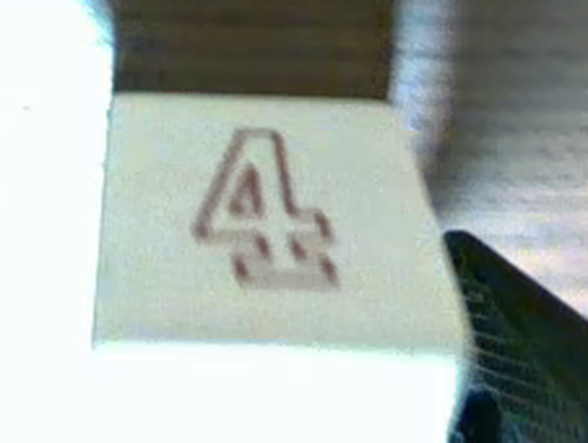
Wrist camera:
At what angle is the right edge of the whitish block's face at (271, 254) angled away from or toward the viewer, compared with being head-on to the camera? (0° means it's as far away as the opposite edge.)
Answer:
10 deg away from the viewer.
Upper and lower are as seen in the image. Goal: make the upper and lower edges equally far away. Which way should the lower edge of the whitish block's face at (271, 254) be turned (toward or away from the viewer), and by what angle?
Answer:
Turn it 39 deg away from the viewer.
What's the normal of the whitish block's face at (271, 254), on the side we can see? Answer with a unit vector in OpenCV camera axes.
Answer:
x=0.15, y=-0.65, z=-0.74
